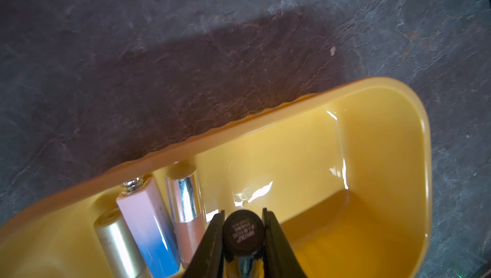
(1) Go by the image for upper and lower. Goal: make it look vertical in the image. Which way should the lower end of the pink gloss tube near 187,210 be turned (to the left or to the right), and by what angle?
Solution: Turn it 7 degrees to the left
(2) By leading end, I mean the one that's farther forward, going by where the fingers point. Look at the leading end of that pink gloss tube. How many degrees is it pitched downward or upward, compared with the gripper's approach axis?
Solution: 75 degrees upward
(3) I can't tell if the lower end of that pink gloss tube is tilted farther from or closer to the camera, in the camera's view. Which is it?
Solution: Farther from the camera
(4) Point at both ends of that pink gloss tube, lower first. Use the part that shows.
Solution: 194,264 and 181,164
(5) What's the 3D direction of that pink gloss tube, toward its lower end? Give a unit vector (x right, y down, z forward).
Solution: (0.05, 0.96, 0.29)
